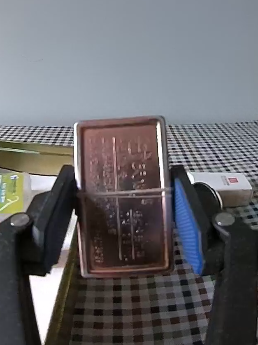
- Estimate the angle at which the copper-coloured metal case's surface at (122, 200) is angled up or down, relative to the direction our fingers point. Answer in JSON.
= {"direction": "up", "degrees": 33}
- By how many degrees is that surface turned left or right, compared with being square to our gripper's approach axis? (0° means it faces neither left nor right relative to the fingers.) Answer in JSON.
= {"direction": "left", "degrees": 2}
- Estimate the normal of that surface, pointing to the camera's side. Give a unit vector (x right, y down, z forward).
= (0.01, -0.04, -1.00)
